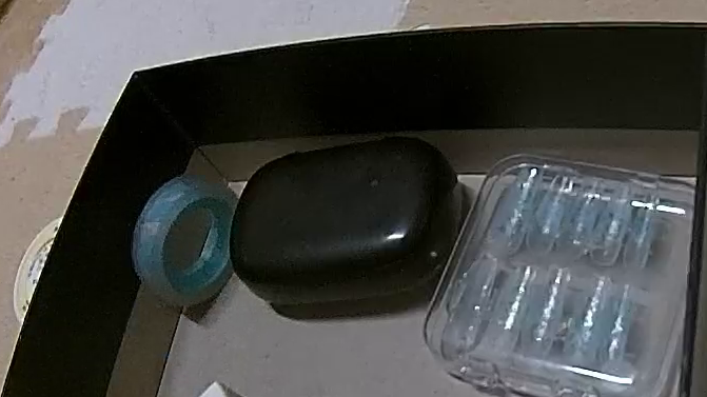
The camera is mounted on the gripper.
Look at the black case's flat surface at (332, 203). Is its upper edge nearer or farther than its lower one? Farther
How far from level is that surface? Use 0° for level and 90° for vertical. 3 deg
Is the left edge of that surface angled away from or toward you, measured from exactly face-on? Away
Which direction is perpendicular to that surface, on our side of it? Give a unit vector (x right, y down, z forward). (-0.44, -0.49, -0.76)
